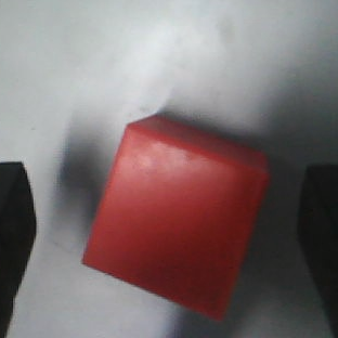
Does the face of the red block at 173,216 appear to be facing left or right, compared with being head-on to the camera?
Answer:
left
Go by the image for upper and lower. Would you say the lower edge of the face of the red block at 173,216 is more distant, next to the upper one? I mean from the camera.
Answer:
yes
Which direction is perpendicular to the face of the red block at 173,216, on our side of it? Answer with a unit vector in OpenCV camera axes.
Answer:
x=-0.16, y=0.11, z=-0.98
